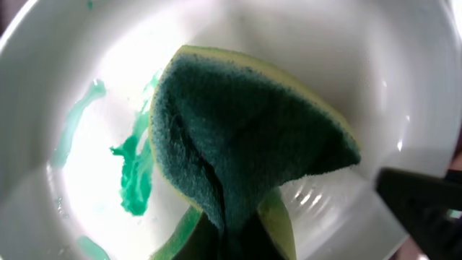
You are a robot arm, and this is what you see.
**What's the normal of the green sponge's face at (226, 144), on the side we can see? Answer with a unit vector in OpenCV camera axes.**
(0.04, 0.02, -1.00)

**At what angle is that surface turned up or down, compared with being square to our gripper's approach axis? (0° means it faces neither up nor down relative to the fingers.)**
25° up

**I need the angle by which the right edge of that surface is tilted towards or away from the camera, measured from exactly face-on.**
1° away

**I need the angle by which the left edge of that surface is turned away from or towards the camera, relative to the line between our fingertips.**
3° towards

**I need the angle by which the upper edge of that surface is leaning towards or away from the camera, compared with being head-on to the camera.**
5° towards

